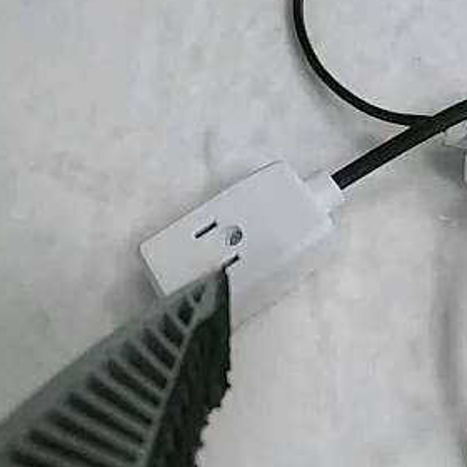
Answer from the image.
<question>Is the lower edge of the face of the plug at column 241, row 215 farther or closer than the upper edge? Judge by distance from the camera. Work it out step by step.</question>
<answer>Normal (right, down, forward): (-0.15, -0.37, -0.92)
Result: Closer.</answer>
